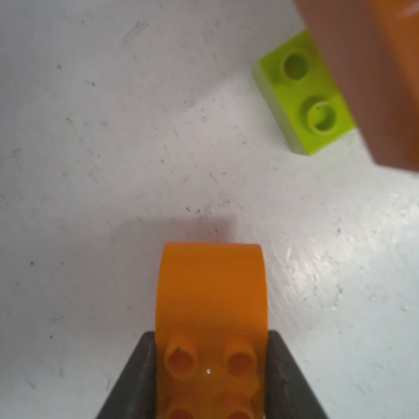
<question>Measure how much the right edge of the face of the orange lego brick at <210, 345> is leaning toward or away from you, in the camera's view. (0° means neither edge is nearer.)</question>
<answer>Toward by 2°.</answer>
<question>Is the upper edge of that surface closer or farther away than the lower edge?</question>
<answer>Closer.</answer>
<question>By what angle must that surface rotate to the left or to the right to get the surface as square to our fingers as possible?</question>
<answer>Turn it right by 4°.</answer>
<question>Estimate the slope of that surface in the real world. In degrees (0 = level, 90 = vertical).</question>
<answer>7°.</answer>
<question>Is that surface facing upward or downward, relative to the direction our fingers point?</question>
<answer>Up.</answer>
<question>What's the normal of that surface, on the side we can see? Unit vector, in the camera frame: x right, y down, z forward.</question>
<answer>[-0.02, 0.12, -0.99]</answer>
